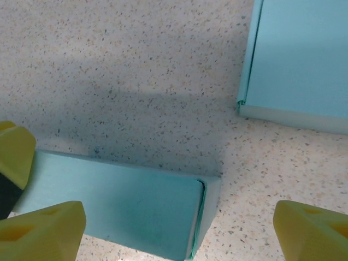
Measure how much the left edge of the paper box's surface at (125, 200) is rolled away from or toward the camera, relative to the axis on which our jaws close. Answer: away by 11°
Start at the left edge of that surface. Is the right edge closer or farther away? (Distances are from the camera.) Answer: closer
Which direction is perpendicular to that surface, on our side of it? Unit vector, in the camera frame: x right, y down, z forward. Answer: [-0.22, -0.28, -0.94]
